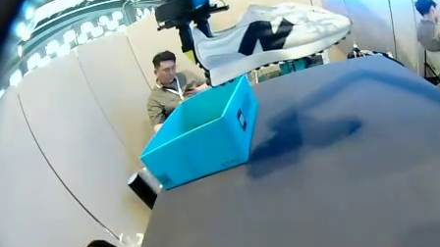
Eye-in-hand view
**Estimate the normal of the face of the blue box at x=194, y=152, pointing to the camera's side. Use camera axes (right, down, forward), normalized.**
[-0.19, 0.50, -0.85]

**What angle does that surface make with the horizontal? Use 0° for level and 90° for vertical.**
88°

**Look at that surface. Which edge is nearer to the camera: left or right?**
right

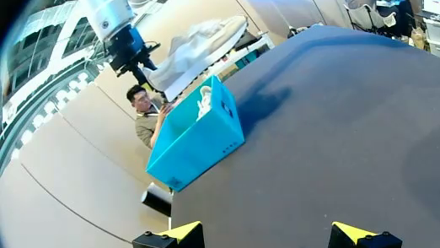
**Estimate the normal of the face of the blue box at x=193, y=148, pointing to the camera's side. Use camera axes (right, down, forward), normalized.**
[0.07, 0.50, -0.86]

